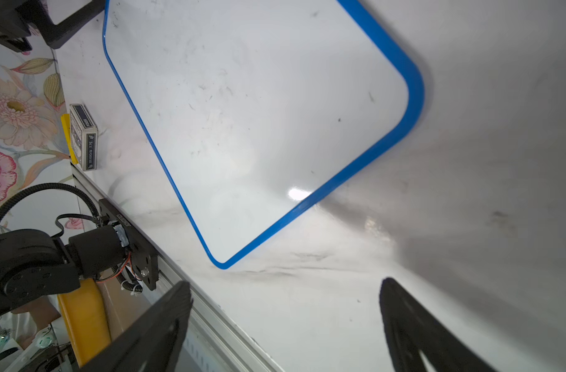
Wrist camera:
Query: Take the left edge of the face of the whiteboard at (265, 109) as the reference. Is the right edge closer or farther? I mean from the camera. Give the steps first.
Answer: Normal (right, down, forward): (-0.57, 0.23, -0.79)
Result: closer
